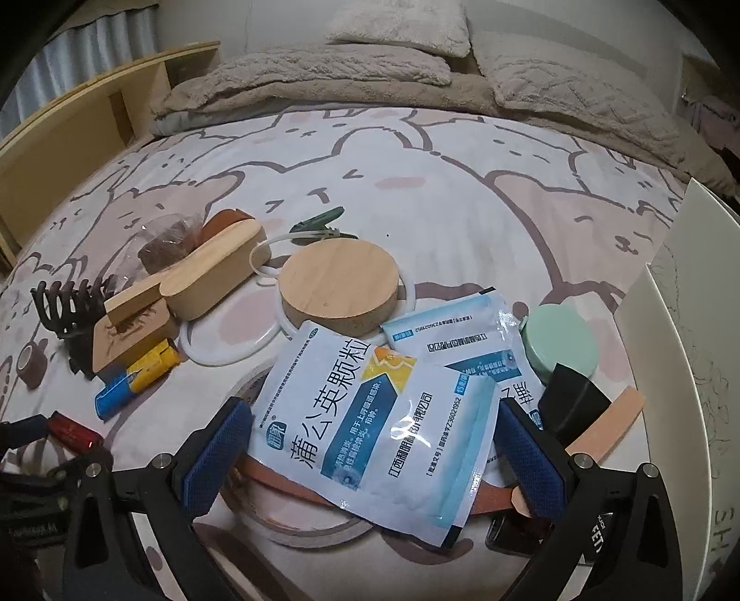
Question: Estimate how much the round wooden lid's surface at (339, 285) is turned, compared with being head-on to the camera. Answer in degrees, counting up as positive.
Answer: 44

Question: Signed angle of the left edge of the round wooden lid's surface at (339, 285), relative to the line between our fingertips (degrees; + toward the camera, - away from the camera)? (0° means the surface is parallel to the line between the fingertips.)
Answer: 0

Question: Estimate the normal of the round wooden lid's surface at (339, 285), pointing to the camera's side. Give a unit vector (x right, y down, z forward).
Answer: x=0.00, y=-0.66, z=-0.76

